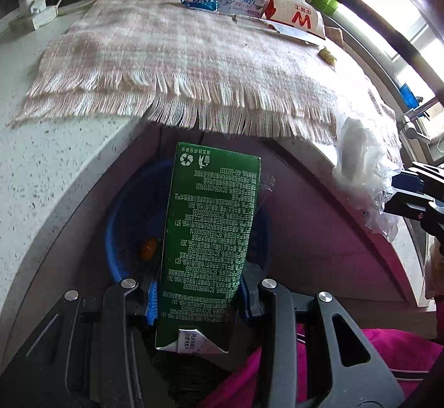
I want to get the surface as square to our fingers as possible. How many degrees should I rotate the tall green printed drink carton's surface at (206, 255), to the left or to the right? Turn it 1 degree right
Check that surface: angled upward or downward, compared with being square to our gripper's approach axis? Up
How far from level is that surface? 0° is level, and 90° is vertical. 15 degrees
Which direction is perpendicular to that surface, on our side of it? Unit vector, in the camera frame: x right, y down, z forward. (0.13, -0.02, -0.99)
